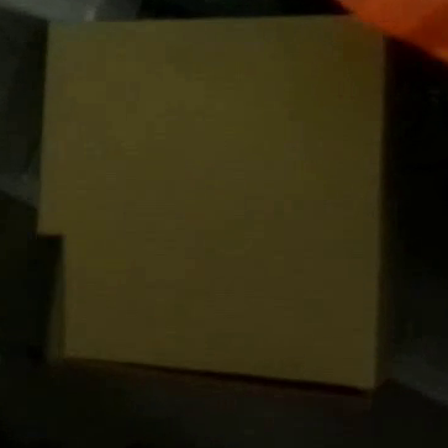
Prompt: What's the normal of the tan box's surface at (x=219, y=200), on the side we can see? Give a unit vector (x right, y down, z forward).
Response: (-0.23, -0.06, -0.97)

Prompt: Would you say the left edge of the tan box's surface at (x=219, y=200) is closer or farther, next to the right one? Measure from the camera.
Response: farther

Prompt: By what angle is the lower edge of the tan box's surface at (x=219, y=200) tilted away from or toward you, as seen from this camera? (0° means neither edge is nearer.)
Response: 5° toward

